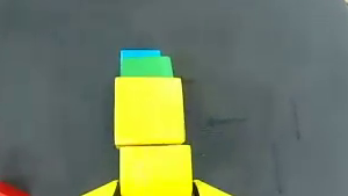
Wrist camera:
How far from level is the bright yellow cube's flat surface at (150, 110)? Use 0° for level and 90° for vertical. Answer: 2 degrees
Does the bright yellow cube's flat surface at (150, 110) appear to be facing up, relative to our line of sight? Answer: yes
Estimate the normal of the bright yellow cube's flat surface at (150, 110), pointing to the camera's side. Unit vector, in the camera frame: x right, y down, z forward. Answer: (0.14, -0.29, -0.95)
